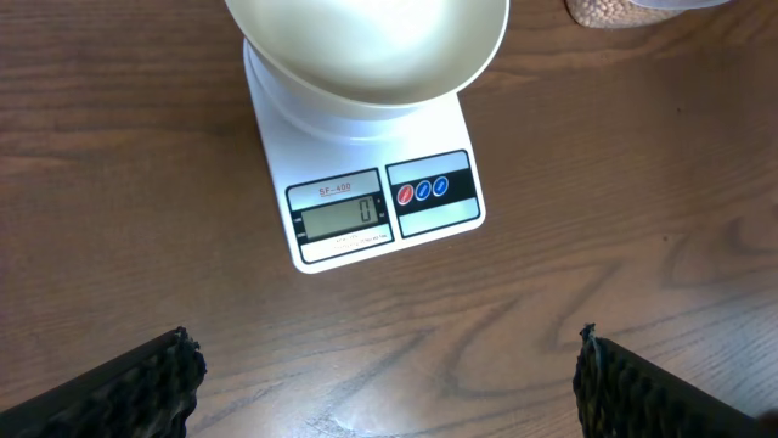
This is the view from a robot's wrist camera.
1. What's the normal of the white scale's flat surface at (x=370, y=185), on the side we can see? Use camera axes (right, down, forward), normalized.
(0.27, -0.04, -0.96)
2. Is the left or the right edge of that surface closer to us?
the left edge
